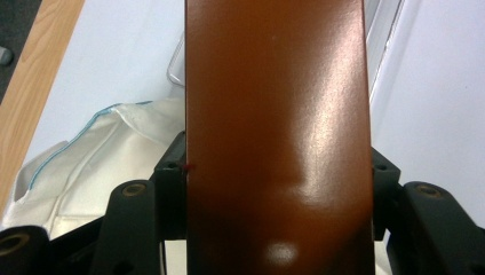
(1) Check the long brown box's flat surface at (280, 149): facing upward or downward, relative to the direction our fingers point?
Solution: Up.
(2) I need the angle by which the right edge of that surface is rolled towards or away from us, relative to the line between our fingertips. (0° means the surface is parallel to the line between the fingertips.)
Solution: 2° towards.
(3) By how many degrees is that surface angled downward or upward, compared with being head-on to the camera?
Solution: 0°.
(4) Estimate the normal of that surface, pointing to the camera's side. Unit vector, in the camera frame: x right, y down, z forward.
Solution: [-0.03, -0.05, -1.00]
